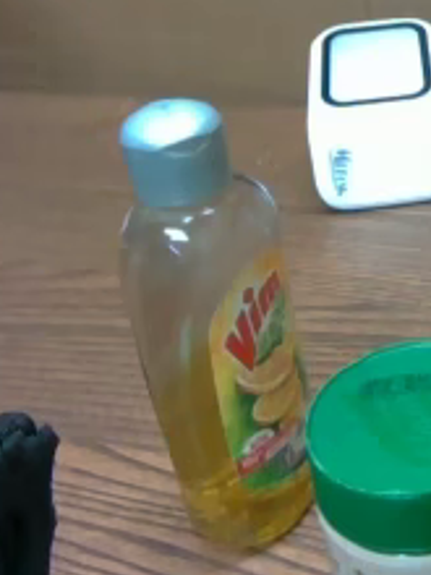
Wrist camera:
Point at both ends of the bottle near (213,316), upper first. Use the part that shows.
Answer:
(172,99) and (257,546)
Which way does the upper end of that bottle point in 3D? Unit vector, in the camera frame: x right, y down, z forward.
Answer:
(-0.18, -0.90, -0.40)
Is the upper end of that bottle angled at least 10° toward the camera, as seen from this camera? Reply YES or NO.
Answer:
YES
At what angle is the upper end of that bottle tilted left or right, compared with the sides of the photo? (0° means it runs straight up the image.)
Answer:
11° left
